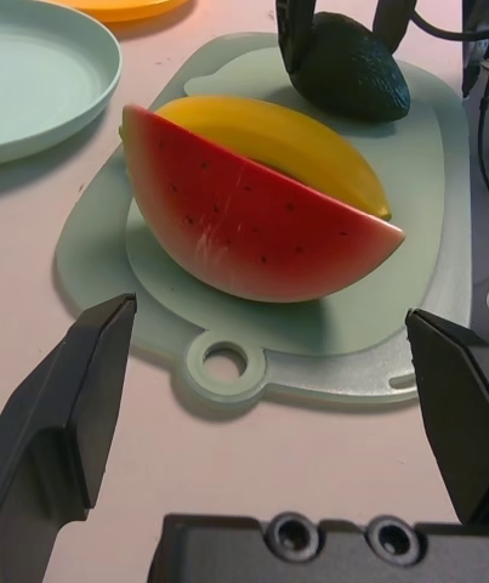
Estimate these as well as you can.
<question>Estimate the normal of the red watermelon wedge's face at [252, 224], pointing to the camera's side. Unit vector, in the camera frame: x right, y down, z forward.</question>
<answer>(-0.36, 0.32, -0.88)</answer>
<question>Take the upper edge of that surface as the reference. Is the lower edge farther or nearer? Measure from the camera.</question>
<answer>farther</answer>
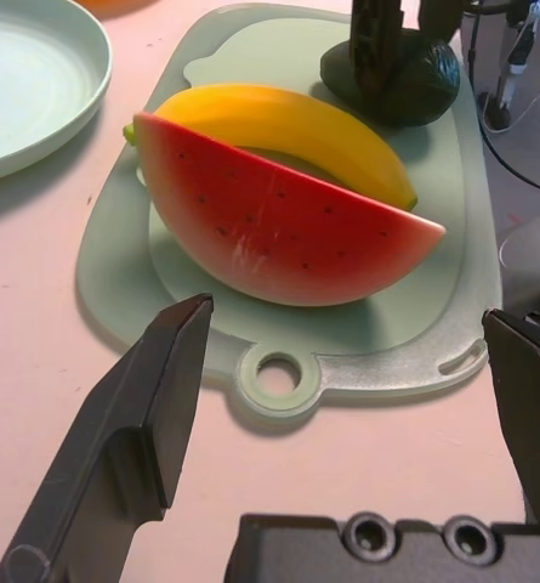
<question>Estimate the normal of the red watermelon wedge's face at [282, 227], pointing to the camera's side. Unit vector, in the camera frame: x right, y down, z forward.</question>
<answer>(-0.27, 0.43, -0.86)</answer>
